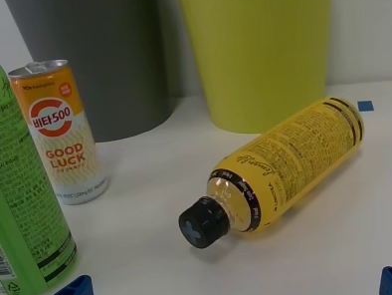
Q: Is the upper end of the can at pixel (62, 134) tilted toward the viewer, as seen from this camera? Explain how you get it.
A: Ends: upper (38, 61); lower (84, 202)
Axis, lower to upper (right, down, forward): (-0.14, -0.90, -0.40)
Result: yes
